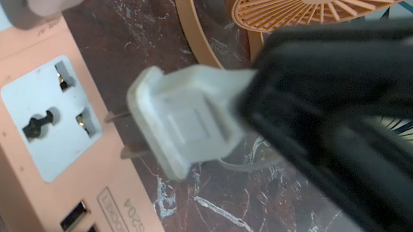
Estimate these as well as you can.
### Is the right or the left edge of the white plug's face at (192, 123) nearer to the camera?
right

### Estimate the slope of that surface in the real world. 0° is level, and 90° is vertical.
80°

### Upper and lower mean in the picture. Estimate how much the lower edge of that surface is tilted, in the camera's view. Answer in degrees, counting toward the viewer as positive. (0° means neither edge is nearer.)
-32

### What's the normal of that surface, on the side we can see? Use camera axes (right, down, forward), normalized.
[-0.12, 0.51, -0.85]

